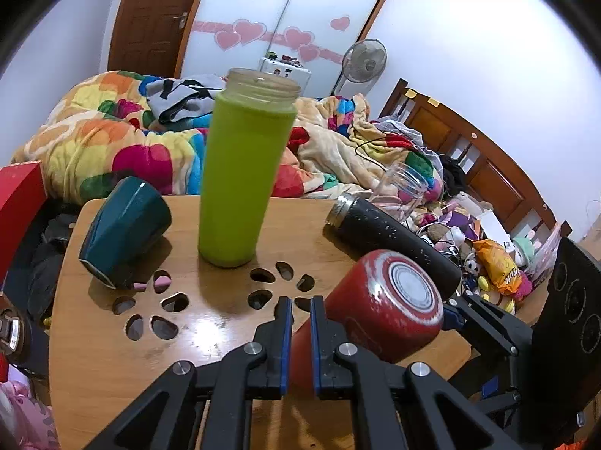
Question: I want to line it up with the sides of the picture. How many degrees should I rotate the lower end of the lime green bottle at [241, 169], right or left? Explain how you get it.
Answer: Ends: lower [223, 268]; upper [269, 73]
Result: turn it 13 deg right

